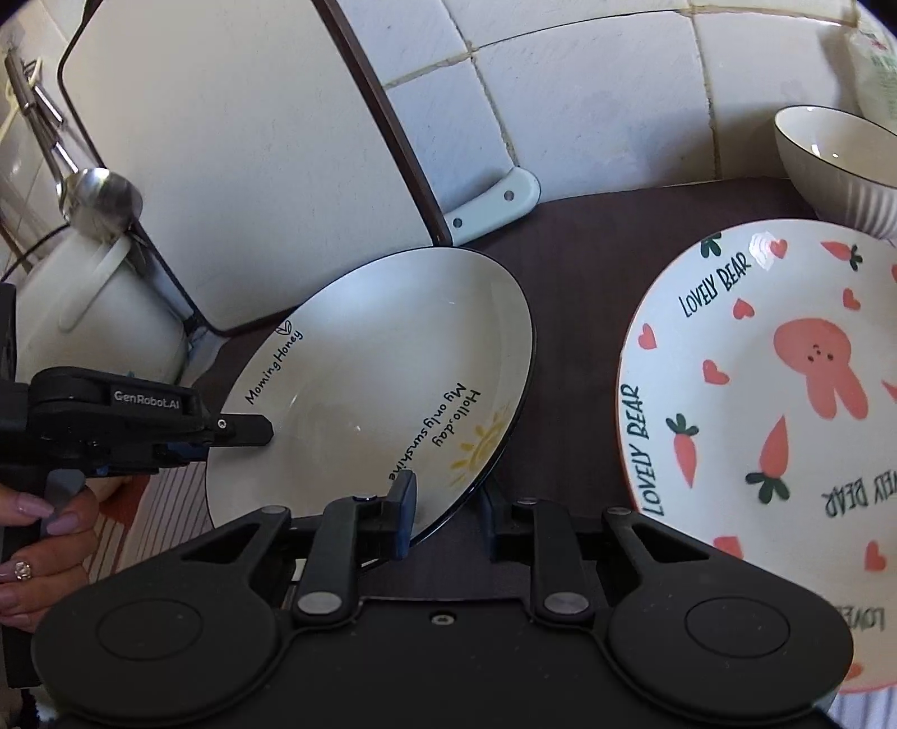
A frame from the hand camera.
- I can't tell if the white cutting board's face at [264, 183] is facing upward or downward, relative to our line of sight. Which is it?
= Down
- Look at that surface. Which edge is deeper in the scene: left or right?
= Left
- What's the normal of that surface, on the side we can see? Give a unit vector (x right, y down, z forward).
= (-0.23, 0.67, -0.70)
